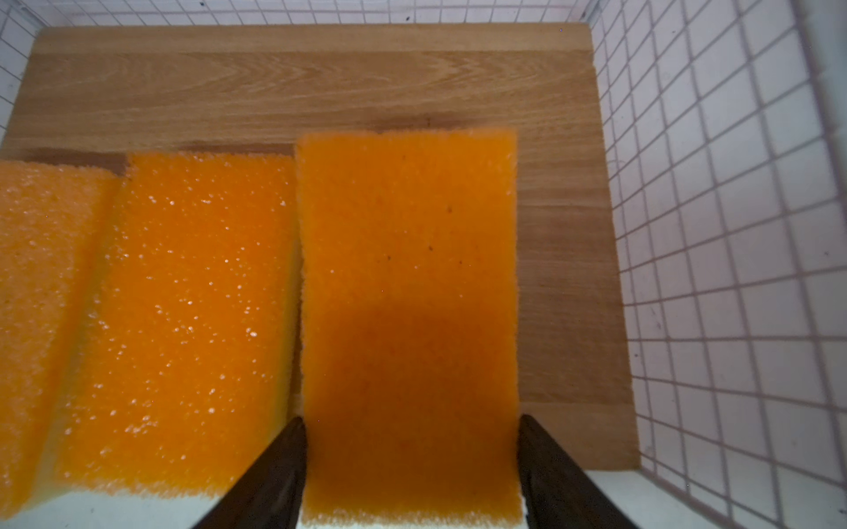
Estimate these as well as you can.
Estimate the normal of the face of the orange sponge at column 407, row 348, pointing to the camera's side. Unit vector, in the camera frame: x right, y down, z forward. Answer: x=0.03, y=0.00, z=-1.00
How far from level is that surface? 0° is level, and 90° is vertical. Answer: 12 deg.
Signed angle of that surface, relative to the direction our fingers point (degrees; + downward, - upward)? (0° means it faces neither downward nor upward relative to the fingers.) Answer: -27
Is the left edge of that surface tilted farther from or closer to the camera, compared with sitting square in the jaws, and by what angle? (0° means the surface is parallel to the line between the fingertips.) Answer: 2 deg farther from the camera.
